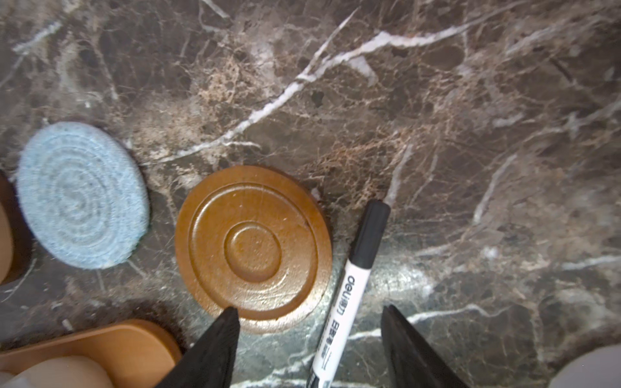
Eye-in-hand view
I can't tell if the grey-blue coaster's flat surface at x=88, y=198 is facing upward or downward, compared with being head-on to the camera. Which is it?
Down.

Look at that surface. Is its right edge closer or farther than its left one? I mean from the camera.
Closer.

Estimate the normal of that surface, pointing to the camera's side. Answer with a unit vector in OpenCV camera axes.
x=-0.13, y=0.17, z=-0.98

